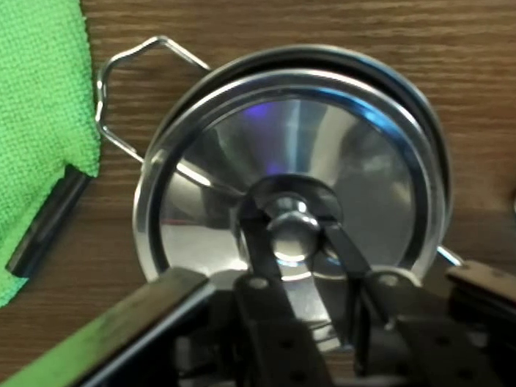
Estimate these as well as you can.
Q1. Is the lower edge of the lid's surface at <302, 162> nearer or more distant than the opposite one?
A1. More distant.

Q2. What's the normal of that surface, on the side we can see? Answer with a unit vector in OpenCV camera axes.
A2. (0.05, 0.40, -0.92)

